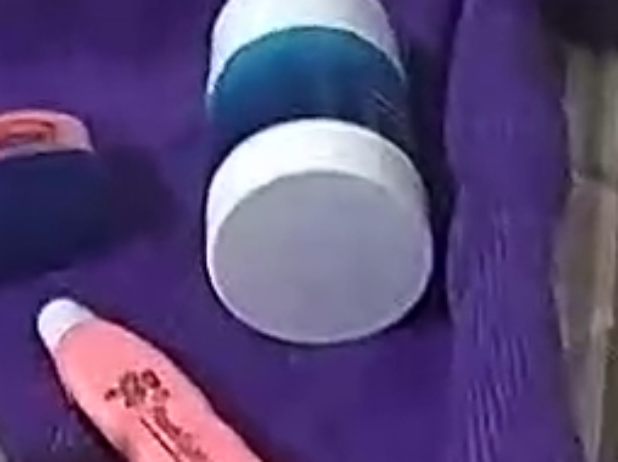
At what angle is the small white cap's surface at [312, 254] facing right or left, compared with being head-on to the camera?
1° right.
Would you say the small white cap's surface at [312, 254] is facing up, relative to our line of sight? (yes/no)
No.
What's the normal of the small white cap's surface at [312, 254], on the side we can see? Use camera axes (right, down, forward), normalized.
(0.02, 0.52, -0.85)
